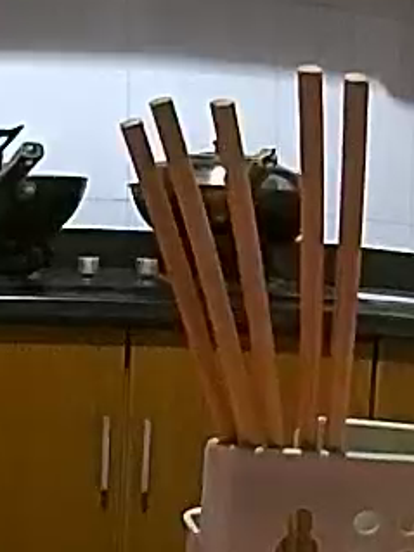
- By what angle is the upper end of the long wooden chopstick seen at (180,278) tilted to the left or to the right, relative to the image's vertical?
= To the left by 17 deg.
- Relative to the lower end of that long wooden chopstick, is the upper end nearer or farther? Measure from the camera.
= Nearer.
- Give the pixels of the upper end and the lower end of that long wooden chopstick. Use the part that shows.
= (130,118) and (226,439)
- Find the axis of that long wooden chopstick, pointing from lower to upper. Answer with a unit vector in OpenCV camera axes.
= [-0.23, -0.89, -0.39]
